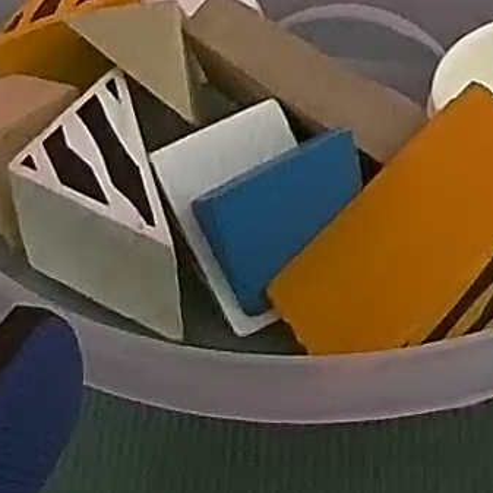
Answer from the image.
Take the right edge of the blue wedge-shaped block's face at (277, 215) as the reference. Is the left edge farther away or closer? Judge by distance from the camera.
Closer
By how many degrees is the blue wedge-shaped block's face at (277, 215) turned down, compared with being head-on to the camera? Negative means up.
26
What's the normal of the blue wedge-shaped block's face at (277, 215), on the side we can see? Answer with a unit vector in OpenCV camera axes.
[0.11, 0.46, -0.88]
